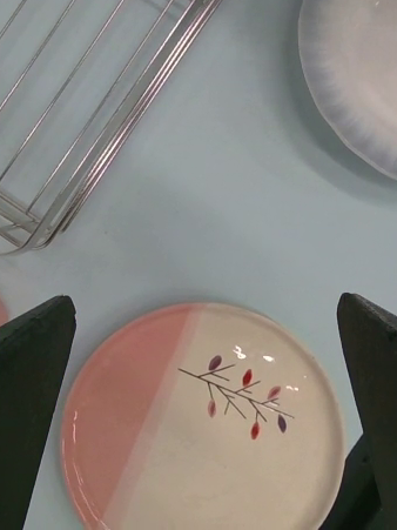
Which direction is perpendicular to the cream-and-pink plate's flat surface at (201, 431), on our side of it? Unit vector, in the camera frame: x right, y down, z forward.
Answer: (-0.03, 0.02, -1.00)
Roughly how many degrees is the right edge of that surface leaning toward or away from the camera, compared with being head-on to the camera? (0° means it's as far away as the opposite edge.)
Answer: 1 degree toward
